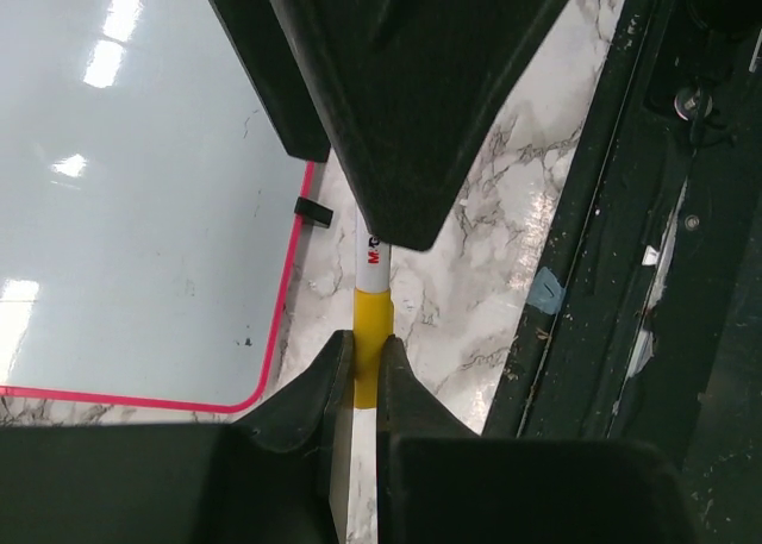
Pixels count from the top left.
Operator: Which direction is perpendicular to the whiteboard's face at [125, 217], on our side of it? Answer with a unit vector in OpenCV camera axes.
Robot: x=0.47, y=0.01, z=-0.88
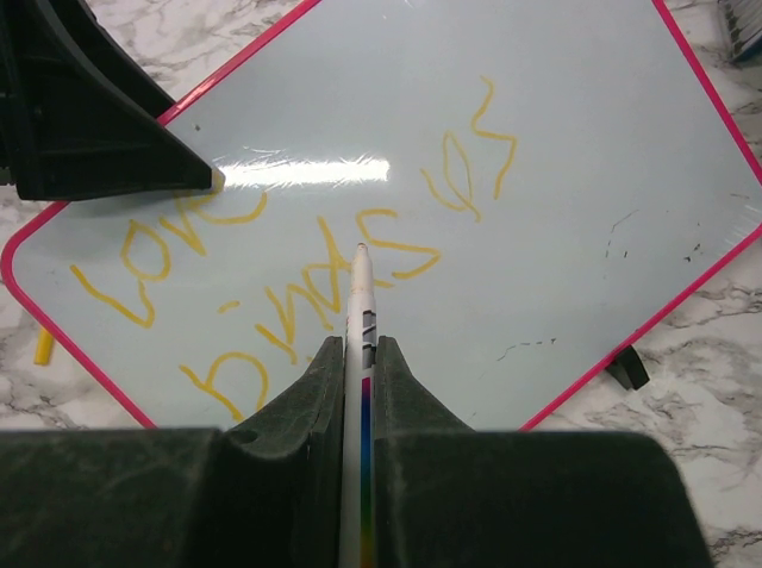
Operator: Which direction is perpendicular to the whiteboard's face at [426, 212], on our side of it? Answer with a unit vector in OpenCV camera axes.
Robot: x=0.09, y=0.03, z=-1.00
